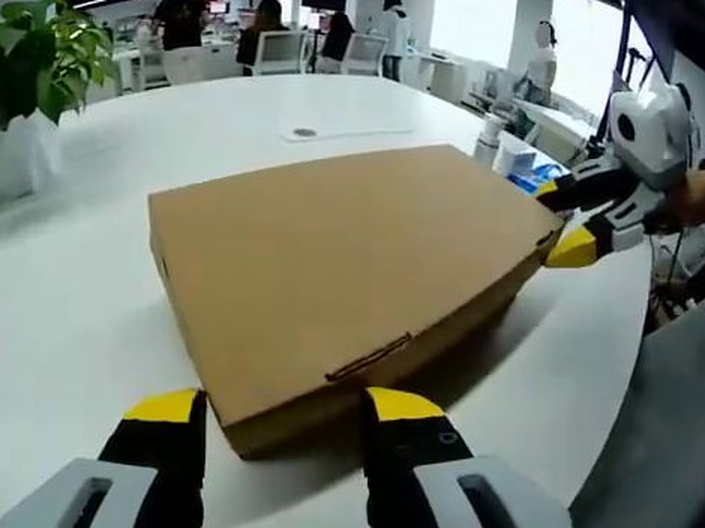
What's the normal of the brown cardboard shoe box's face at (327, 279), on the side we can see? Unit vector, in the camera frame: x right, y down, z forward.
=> [0.17, -0.72, -0.67]
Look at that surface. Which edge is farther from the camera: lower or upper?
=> The upper edge.
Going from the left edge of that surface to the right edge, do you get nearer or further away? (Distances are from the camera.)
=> Further away.
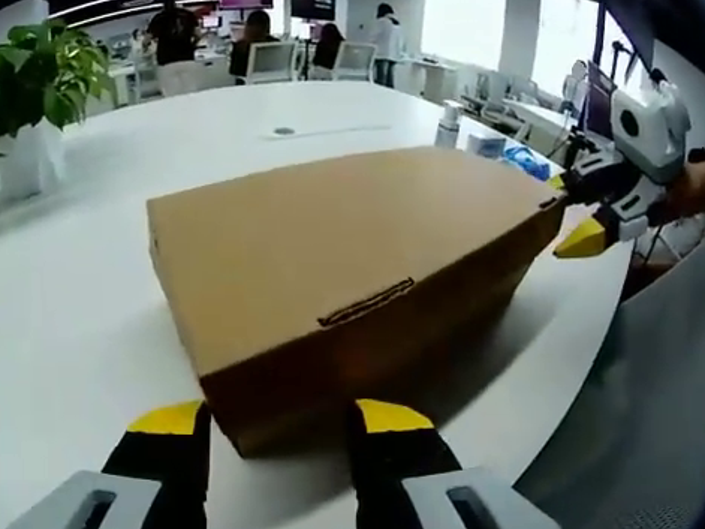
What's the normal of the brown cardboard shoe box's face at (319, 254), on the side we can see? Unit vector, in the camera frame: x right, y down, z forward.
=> [0.09, -0.81, -0.58]
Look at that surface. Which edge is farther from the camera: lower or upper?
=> The upper edge.
